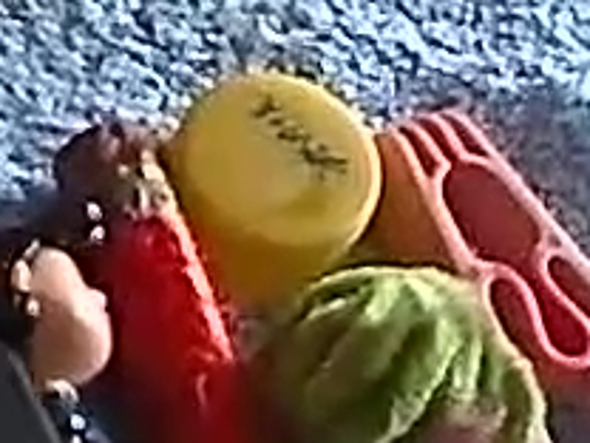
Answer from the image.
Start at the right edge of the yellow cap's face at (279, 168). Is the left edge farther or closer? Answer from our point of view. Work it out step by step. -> Normal (right, down, forward): [0.30, -0.57, -0.76]
Result: Closer
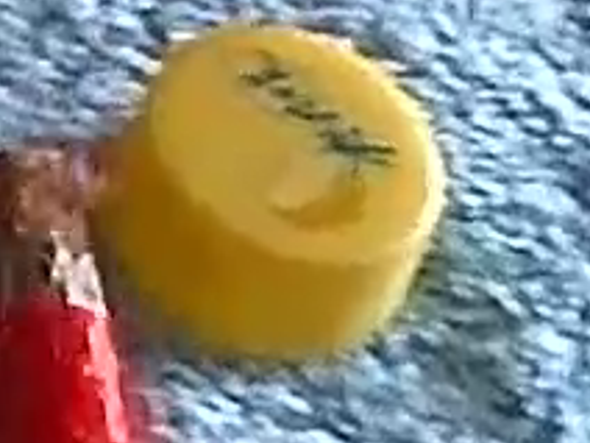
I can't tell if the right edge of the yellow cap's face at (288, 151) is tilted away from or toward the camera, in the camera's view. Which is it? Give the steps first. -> Normal (right, down, forward): [0.27, -0.62, -0.74]
Result: Away
